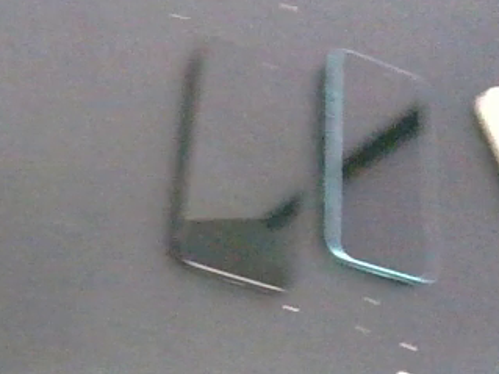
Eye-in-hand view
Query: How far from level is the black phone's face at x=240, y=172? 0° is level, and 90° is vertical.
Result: 1°
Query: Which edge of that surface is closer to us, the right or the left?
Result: The left edge
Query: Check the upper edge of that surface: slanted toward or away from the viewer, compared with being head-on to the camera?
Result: Away from the viewer
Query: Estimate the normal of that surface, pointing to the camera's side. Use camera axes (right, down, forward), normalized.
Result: (0.51, -0.45, -0.73)
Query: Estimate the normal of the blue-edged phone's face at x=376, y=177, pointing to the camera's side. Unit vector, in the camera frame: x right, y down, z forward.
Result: (0.51, -0.44, -0.74)
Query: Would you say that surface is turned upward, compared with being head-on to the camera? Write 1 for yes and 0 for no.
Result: 1
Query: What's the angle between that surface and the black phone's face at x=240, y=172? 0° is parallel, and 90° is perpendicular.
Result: 0°
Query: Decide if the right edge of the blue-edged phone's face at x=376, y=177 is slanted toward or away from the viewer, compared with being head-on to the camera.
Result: Away from the viewer
